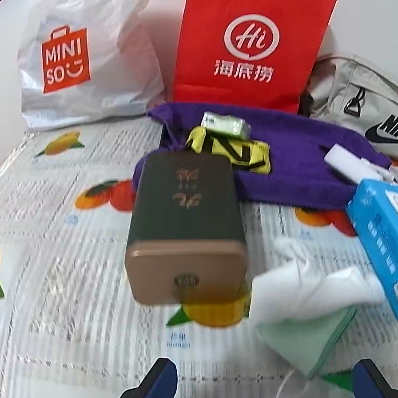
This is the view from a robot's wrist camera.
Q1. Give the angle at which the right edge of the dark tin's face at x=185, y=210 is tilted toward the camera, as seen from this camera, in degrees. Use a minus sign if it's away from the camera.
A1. -2

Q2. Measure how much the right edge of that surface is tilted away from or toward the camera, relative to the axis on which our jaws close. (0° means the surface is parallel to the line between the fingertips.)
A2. 13 degrees away from the camera.

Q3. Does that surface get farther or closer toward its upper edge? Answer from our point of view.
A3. Farther.

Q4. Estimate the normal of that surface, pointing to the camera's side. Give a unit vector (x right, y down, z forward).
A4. (0.07, -0.76, -0.64)

